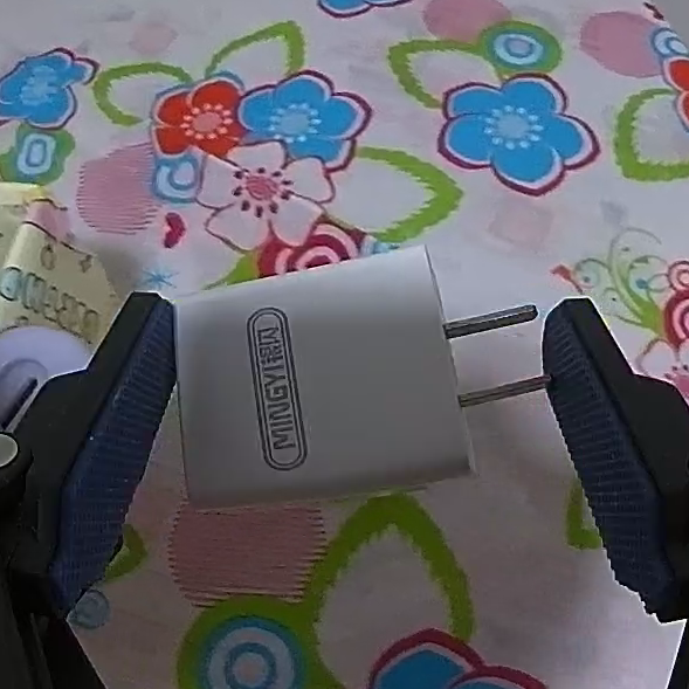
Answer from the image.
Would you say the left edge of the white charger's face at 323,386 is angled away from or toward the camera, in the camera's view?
Away
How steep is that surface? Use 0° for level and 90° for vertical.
13°
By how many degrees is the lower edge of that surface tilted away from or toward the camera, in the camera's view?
13° toward
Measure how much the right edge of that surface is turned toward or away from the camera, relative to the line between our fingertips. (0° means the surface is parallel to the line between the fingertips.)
9° toward
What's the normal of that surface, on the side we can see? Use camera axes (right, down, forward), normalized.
(-0.18, -0.28, -0.94)
